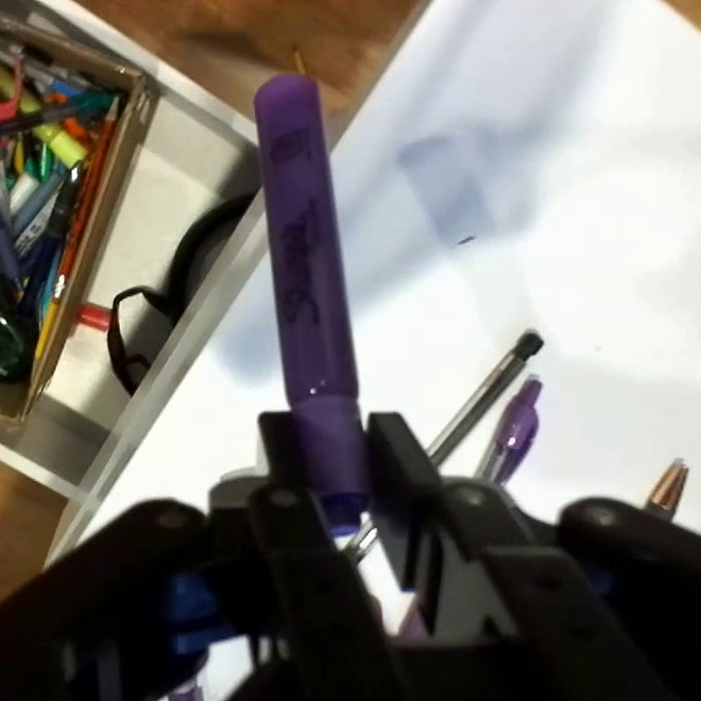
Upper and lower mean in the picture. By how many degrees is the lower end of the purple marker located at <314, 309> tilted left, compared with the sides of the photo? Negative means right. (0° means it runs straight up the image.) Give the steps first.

Ends: lower <342, 535>; upper <286, 73>
Result: -7

